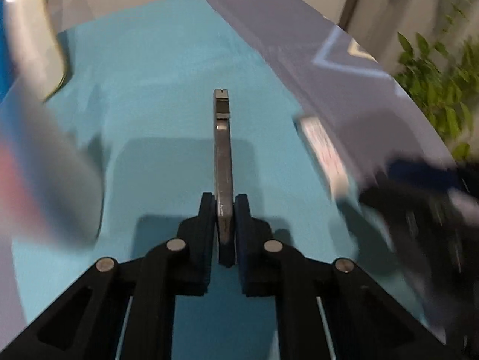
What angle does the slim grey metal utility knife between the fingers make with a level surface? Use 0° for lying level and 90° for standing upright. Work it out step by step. Ends: lower x=226, y=267; upper x=221, y=89
Axis, upper to lower (right, down, forward): x=0.06, y=0.93, z=-0.36
Up: x=0.10, y=-0.41, z=-0.91
Result: 2 degrees
